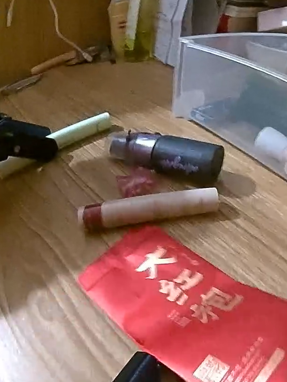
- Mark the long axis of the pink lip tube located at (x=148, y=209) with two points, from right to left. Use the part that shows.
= (x=219, y=200) and (x=78, y=221)
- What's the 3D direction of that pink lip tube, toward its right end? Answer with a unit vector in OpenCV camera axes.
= x=0.99, y=-0.12, z=0.00
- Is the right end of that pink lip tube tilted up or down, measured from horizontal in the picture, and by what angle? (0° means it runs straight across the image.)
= Up by 9 degrees.
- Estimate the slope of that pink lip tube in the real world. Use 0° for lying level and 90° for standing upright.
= 1 degree.
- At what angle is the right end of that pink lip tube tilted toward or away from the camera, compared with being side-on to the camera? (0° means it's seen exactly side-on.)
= Away from the camera by 1 degree.
